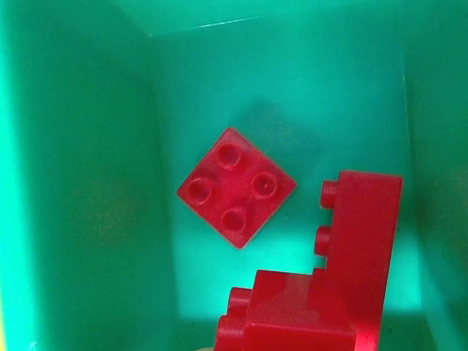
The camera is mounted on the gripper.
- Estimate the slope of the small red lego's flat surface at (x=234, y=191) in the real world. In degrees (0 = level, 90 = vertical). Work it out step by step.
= Normal (right, down, forward): (-0.16, -0.06, -0.98)
Up: (-0.22, -0.07, -0.97)
Result: 3 degrees
